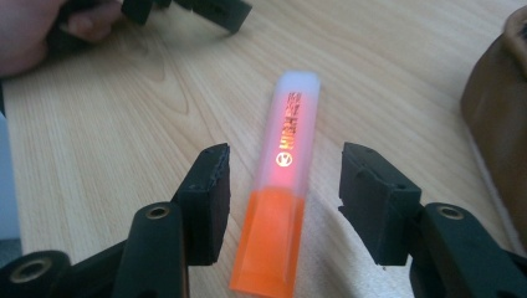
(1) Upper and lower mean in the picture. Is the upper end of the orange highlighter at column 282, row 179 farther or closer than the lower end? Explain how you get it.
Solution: Ends: upper column 300, row 70; lower column 262, row 296
Axis, lower to upper (right, down, forward): (0.19, -0.83, 0.53)
Result: Farther.
